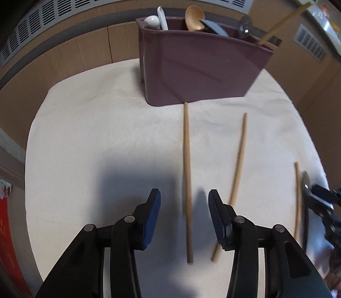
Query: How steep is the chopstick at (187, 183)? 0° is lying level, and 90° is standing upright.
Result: 0°.
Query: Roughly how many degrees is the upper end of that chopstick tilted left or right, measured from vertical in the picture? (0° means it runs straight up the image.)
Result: Left by 2°.
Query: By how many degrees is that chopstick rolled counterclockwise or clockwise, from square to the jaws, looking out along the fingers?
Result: Counterclockwise by 1°.
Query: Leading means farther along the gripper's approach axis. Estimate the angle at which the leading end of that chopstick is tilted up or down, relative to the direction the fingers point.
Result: Up by 51°.
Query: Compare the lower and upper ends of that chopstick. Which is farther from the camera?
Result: The upper end.
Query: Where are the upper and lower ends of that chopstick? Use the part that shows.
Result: (185, 102) and (189, 263)
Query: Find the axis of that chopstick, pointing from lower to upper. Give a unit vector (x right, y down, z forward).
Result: x=0.02, y=-0.90, z=0.44
